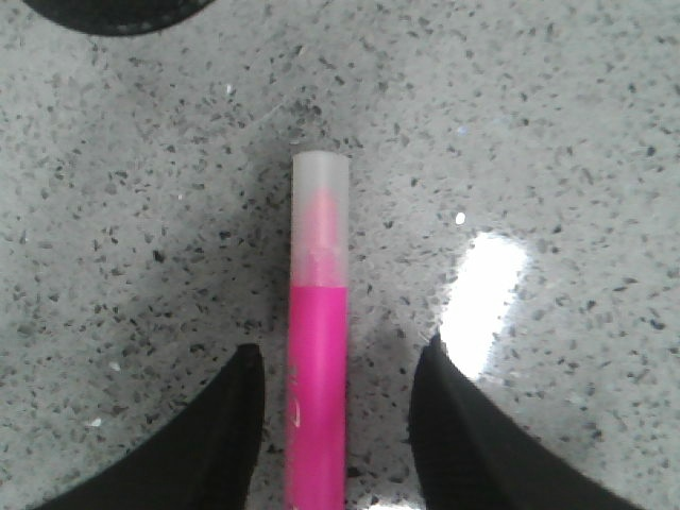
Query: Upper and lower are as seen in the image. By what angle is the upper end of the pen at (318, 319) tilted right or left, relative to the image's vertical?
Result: 3° right.
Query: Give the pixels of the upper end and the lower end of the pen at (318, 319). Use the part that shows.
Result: (325, 151) and (309, 509)
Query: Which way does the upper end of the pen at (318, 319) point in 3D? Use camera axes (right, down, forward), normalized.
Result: (0.04, -1.00, 0.07)
